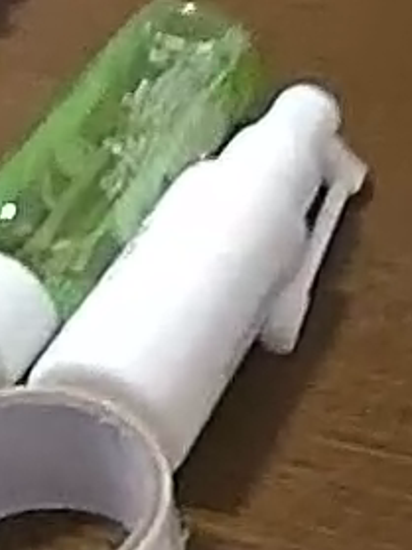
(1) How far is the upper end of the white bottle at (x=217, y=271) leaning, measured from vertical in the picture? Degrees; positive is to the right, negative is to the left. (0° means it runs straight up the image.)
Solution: 39
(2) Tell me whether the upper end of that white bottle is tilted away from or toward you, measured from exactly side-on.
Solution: away
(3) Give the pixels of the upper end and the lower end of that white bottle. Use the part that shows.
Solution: (x=348, y=111) and (x=88, y=431)
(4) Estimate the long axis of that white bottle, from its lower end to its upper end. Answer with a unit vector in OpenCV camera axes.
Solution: x=0.43, y=-0.52, z=0.74
